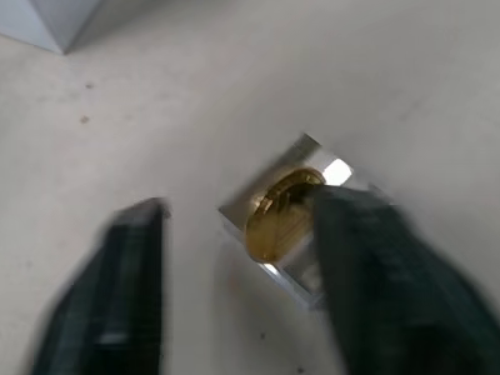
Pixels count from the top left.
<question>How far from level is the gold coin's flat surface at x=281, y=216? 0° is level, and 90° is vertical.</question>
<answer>50 degrees</answer>
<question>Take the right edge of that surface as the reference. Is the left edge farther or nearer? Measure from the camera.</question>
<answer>nearer</answer>
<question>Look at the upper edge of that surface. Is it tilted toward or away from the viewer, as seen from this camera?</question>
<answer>toward</answer>
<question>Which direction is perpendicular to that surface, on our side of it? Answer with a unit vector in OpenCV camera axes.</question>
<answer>[0.60, 0.10, -0.80]</answer>
